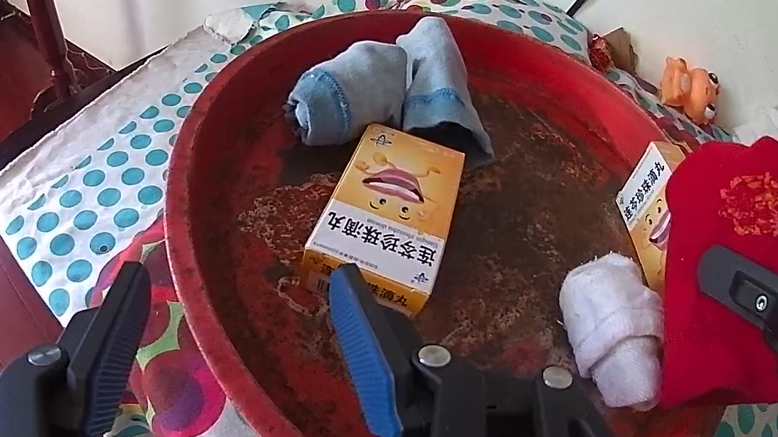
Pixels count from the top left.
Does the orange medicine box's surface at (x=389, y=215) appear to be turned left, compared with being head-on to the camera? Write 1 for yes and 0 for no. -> 0
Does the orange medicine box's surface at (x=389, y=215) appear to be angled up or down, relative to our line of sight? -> up
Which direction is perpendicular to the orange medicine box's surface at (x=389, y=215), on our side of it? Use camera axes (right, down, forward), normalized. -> [0.23, -0.62, -0.75]
